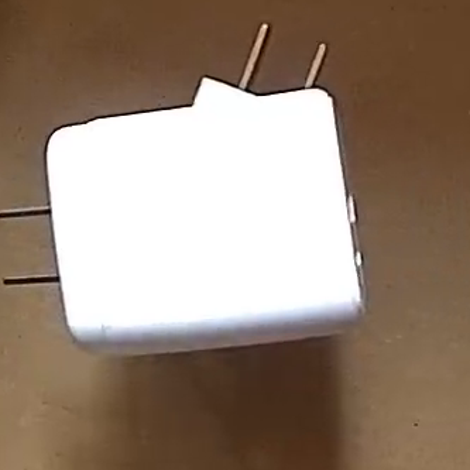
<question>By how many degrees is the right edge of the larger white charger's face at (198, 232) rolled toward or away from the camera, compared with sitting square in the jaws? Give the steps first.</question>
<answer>Normal (right, down, forward): x=-0.15, y=0.05, z=-0.99
Line between the fingertips: x=1.00, y=0.00, z=-0.01
Result: Toward by 8°.</answer>
